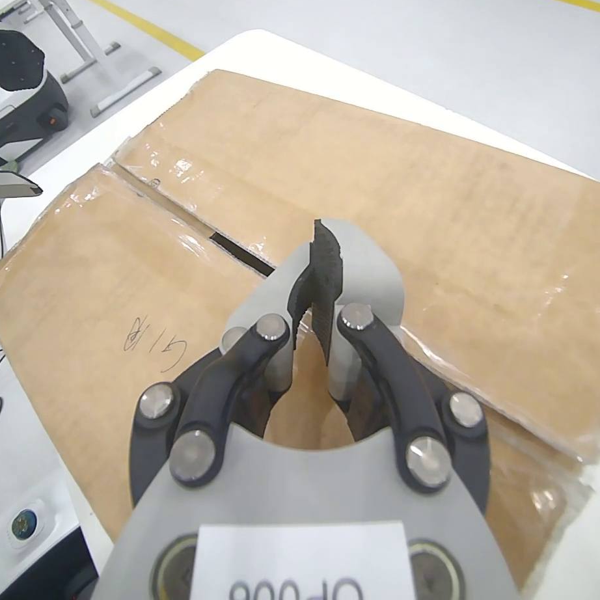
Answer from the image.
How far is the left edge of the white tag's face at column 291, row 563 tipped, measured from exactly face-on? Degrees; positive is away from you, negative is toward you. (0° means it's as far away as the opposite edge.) 3
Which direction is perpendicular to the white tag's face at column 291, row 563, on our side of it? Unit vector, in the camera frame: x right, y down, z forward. (-0.04, -0.63, -0.77)
